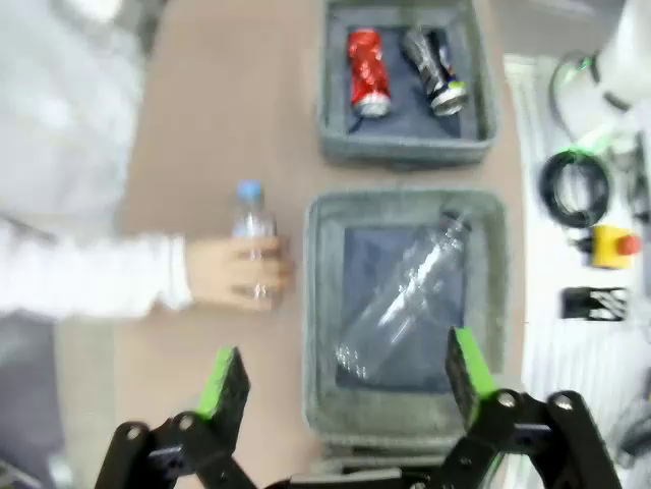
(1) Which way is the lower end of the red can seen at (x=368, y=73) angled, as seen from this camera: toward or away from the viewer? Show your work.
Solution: Ends: lower (x=372, y=118); upper (x=363, y=28)
Axis, upper to lower (right, down, forward): x=0.05, y=1.00, z=-0.09
Result: toward the viewer
